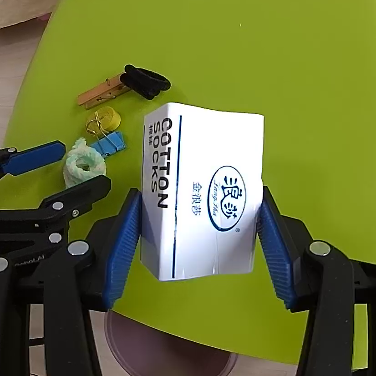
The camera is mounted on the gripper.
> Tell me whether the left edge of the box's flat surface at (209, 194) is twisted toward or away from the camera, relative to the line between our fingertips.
Toward the camera
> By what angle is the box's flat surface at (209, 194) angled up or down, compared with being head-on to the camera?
Down by 4°
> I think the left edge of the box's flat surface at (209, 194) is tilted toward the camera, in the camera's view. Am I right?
Yes
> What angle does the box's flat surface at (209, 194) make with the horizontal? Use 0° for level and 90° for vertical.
39°
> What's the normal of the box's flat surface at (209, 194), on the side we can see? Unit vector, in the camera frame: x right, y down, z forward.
x=0.32, y=0.05, z=-0.95
